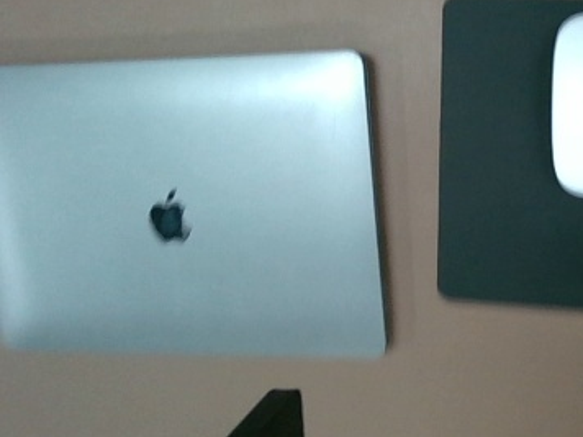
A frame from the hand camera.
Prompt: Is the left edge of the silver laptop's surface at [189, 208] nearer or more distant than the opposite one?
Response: more distant

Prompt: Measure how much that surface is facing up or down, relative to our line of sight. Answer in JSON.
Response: {"direction": "down", "degrees": 14}

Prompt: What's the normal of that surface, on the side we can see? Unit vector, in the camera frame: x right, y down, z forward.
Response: x=-0.45, y=0.22, z=-0.87

